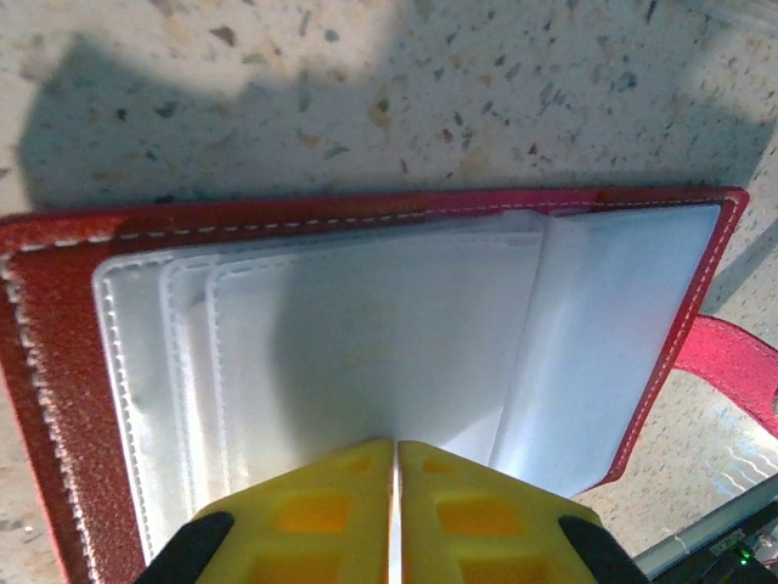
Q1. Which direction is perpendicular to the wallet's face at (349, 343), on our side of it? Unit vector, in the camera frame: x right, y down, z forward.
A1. x=0.46, y=0.43, z=-0.78

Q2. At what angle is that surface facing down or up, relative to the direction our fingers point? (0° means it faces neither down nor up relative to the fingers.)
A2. 2° down

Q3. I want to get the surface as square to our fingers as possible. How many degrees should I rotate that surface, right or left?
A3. Turn it 28° left

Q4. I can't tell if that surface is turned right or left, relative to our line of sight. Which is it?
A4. Right

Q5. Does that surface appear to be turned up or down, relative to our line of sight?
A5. Down

